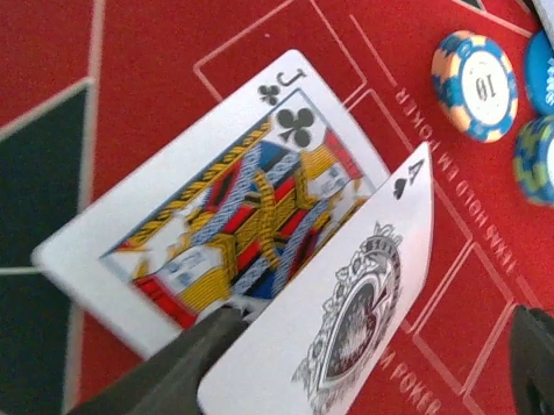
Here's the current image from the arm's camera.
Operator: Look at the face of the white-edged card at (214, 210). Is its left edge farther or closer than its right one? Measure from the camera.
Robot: Closer.
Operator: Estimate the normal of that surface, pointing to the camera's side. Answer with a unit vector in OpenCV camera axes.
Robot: (0.43, -0.03, -0.90)
